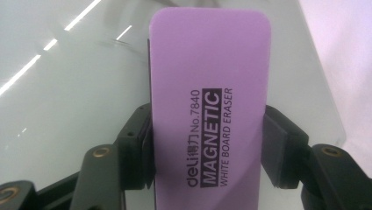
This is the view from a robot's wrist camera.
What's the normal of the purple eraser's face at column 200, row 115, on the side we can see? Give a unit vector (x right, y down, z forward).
x=0.05, y=0.13, z=-0.99

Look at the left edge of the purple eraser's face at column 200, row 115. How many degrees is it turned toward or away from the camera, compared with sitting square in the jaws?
3° toward.

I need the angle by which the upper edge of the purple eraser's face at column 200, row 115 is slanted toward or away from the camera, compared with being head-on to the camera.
10° toward.

